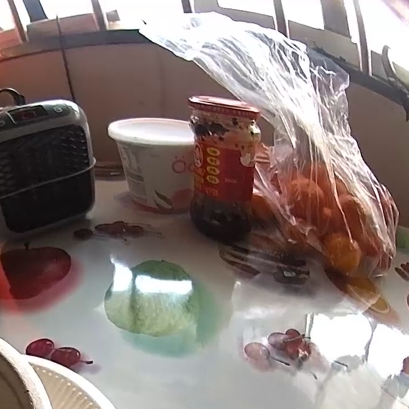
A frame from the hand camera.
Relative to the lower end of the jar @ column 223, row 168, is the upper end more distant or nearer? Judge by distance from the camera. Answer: nearer
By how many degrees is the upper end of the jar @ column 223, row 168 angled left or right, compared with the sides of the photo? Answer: 3 deg right
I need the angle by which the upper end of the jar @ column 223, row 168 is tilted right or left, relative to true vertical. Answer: 2 deg right
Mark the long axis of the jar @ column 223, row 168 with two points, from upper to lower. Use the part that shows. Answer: column 224, row 98 and column 216, row 239
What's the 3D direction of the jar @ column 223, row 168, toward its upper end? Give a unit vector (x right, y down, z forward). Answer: [0.11, -0.90, -0.42]
